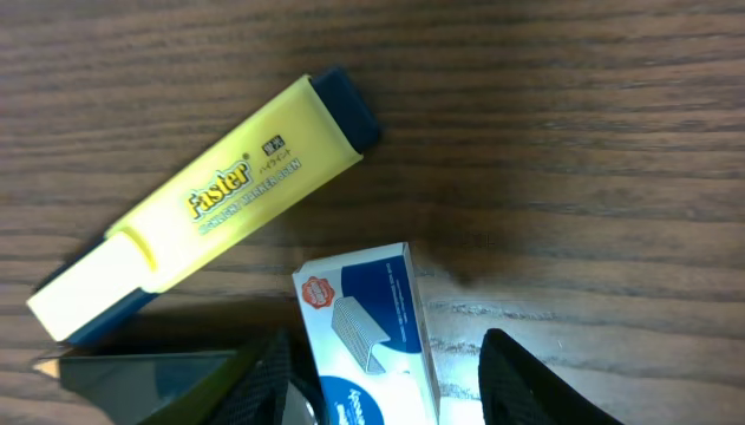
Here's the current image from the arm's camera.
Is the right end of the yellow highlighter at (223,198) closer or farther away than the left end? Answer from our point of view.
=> Closer
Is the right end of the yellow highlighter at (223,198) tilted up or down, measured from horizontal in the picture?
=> Up
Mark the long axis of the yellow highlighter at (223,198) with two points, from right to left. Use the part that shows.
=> (359,94) and (47,333)
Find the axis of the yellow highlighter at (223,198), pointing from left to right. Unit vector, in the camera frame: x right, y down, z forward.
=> x=0.81, y=-0.56, z=-0.20
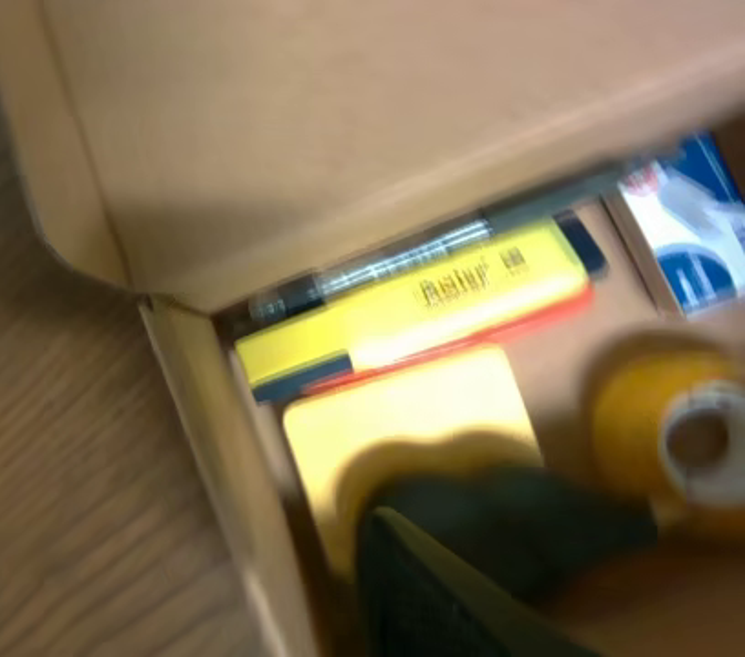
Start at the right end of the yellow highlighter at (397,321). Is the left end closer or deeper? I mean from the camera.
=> Closer
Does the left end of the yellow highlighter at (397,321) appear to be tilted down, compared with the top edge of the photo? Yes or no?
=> Yes
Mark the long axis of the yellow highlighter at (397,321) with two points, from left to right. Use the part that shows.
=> (245,374) and (580,257)
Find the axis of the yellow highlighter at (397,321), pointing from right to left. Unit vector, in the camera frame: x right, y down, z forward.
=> x=-0.92, y=0.34, z=-0.20
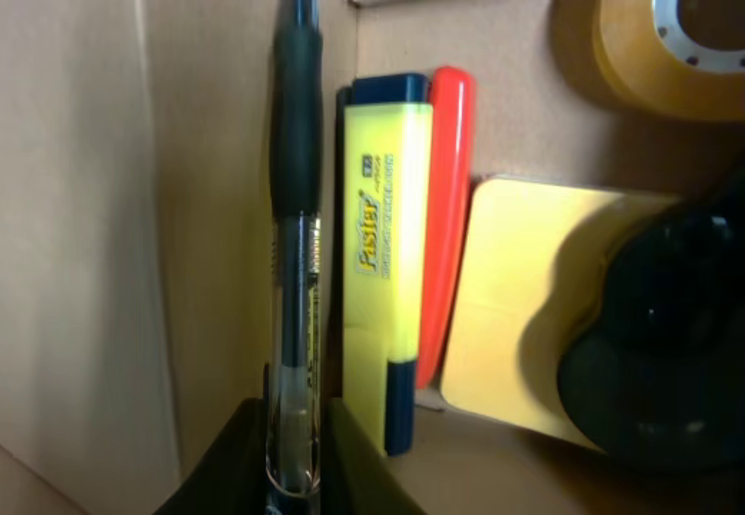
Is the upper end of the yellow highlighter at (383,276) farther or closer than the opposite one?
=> Closer
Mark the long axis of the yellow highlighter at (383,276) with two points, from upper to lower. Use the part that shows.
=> (388,103) and (377,452)
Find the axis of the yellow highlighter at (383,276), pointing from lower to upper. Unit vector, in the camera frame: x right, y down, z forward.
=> x=0.02, y=-0.97, z=-0.24
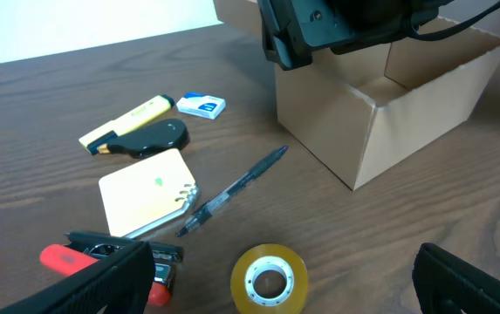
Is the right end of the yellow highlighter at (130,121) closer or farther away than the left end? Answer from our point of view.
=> Farther away
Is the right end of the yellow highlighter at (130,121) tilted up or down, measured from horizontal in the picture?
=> Up
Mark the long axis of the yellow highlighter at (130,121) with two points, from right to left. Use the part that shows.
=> (172,99) and (82,145)
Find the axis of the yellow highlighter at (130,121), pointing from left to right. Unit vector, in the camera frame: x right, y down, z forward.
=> x=0.69, y=-0.54, z=0.49
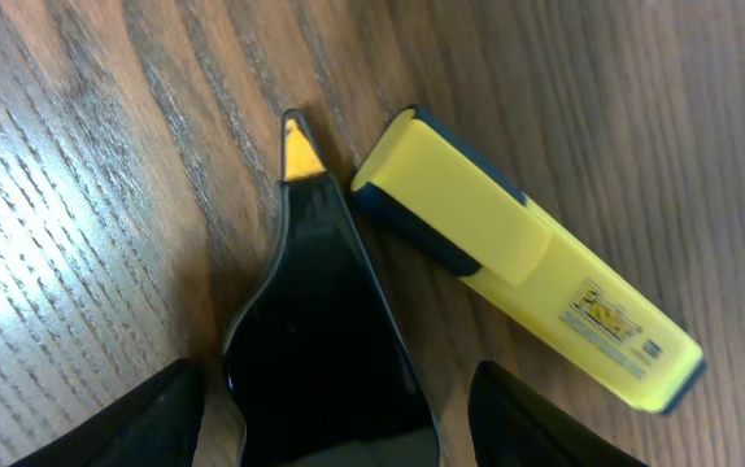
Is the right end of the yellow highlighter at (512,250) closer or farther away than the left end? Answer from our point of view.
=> Farther away
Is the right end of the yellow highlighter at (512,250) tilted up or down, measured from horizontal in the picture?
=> Down
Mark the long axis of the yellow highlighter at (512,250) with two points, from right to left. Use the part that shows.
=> (693,392) and (375,143)
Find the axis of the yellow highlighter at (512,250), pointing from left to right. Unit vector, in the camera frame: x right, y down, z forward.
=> x=0.76, y=0.52, z=0.40
